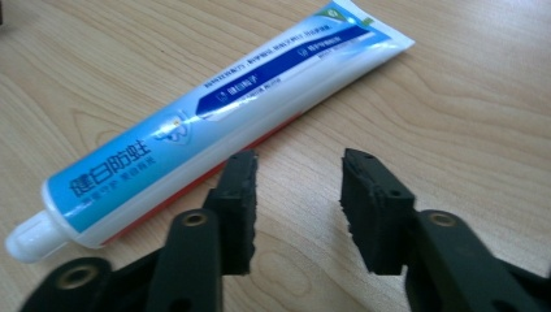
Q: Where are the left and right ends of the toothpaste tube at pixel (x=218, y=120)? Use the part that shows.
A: (x=13, y=255) and (x=396, y=5)
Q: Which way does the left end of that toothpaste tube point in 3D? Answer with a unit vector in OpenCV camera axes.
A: (-0.77, 0.57, -0.27)
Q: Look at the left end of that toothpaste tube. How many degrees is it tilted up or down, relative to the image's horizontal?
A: 33 degrees down
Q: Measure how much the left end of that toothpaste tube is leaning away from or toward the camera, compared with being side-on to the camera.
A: 17 degrees toward
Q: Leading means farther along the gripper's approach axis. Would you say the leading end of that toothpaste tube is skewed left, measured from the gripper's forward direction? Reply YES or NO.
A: NO
